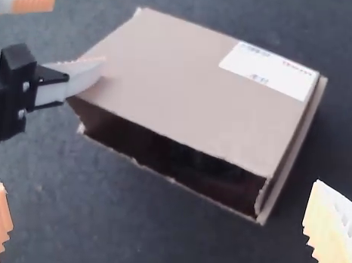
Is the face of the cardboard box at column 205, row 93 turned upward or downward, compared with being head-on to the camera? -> up
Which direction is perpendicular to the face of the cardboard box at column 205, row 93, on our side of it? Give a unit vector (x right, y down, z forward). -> (0.01, -0.64, -0.77)
